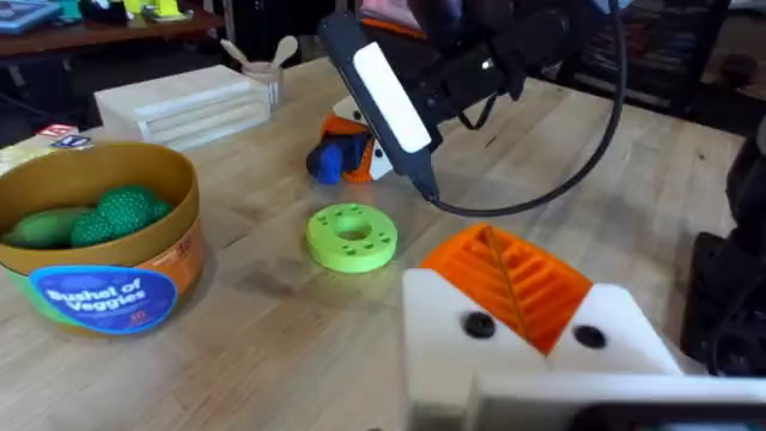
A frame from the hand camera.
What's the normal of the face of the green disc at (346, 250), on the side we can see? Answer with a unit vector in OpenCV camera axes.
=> x=0.08, y=-0.81, z=-0.58
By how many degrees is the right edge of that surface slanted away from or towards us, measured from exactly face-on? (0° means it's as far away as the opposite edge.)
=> away by 2 deg
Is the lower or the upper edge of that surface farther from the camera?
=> upper
